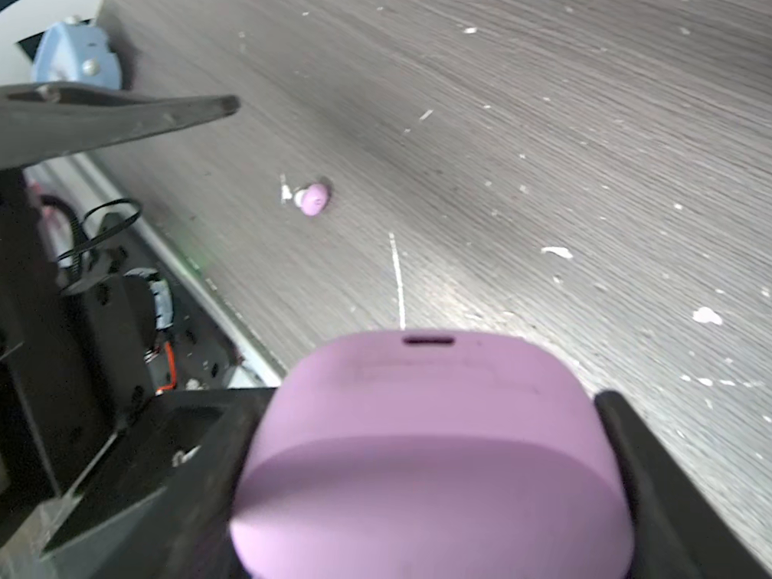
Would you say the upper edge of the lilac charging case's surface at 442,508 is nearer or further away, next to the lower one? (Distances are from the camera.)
Nearer.

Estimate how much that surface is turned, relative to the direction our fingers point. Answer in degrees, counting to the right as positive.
-1

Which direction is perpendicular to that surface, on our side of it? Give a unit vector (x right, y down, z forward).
[-0.08, 0.48, -0.87]

